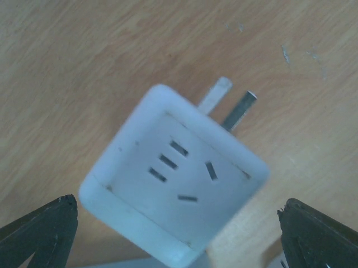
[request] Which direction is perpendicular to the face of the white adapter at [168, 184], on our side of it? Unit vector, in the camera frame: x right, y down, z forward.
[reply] (0.00, 0.18, -0.98)
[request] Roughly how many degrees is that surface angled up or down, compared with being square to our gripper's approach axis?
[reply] 16° up.
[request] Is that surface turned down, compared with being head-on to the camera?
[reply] Yes.
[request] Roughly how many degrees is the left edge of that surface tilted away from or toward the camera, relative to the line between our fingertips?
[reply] 0°.
